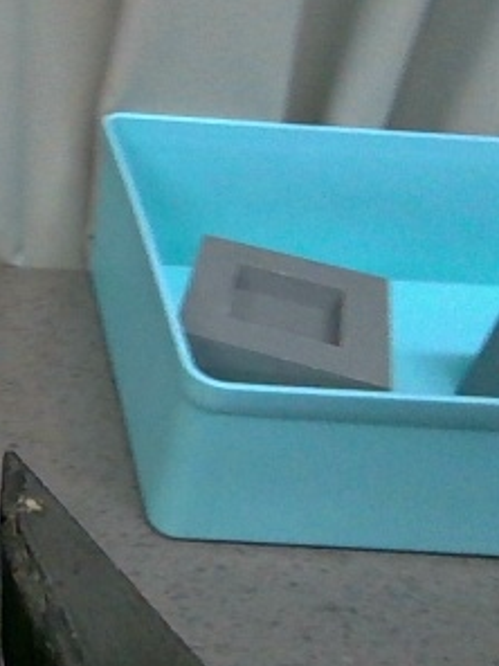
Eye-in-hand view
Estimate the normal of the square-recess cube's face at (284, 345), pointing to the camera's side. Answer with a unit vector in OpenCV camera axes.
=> (0.29, -0.79, -0.54)
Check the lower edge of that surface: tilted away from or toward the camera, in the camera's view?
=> toward the camera
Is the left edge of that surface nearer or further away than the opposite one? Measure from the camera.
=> nearer
